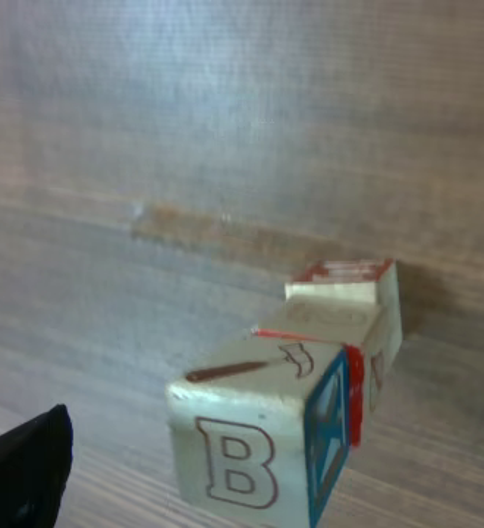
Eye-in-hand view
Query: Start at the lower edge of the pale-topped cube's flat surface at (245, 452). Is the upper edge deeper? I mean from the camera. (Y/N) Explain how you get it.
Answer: Normal (right, down, forward): x=-0.45, y=0.24, z=-0.86
Result: N
